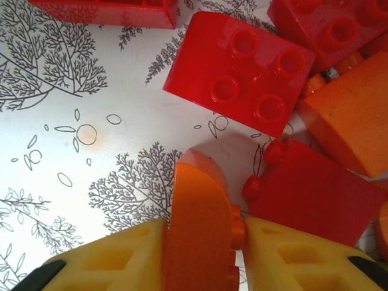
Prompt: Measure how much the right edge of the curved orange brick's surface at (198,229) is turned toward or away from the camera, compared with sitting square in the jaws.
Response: 2° toward

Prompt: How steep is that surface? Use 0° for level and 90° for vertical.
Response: 1°

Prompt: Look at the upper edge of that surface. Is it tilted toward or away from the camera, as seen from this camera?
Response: toward

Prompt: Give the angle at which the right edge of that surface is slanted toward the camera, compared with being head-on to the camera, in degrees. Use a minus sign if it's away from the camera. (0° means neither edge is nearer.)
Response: 3

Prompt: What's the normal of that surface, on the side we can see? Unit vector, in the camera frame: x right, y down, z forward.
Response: [-0.07, 0.11, -0.99]

